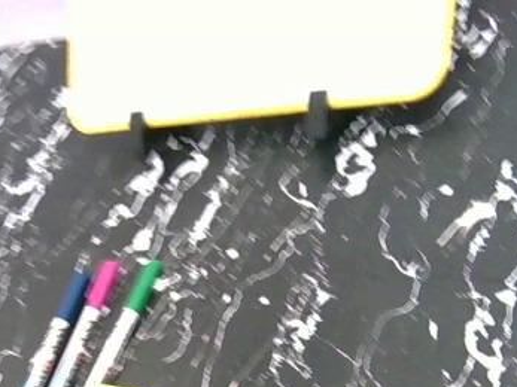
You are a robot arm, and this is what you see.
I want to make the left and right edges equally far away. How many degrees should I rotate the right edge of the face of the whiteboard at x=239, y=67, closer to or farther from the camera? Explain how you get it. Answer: Normal (right, down, forward): [-0.39, -0.18, -0.90]
Result: turn it farther from the camera by 27°
